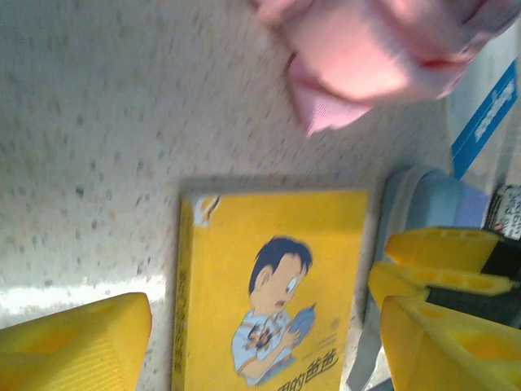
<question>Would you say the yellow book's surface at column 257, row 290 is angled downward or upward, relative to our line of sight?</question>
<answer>down</answer>
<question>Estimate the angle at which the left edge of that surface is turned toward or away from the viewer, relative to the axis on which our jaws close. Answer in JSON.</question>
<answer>{"direction": "toward", "degrees": 39}</answer>
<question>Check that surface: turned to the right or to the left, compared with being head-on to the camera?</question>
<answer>right</answer>
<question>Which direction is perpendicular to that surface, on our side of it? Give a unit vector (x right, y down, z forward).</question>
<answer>(0.61, 0.22, -0.76)</answer>
